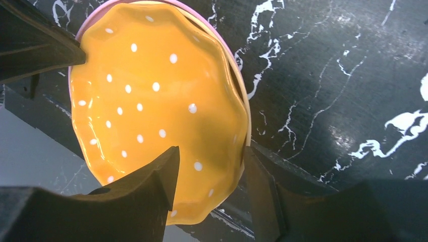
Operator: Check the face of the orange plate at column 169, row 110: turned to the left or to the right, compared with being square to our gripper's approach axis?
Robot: left
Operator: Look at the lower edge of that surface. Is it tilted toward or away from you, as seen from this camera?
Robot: away
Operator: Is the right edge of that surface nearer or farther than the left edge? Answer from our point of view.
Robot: nearer
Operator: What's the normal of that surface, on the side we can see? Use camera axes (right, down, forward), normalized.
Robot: (-0.44, 0.22, -0.87)
